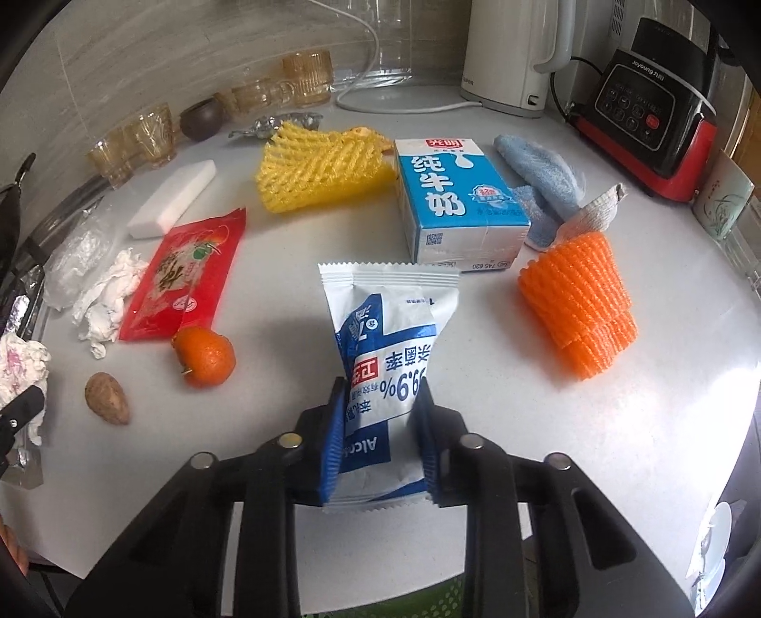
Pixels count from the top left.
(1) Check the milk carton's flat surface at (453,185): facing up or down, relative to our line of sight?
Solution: up
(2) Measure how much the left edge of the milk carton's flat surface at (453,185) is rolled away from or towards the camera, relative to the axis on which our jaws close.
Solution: 3 degrees away
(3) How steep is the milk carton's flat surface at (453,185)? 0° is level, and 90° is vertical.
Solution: 1 degree
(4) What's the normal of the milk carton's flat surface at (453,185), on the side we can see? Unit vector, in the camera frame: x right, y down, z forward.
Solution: (-0.04, -0.53, -0.84)
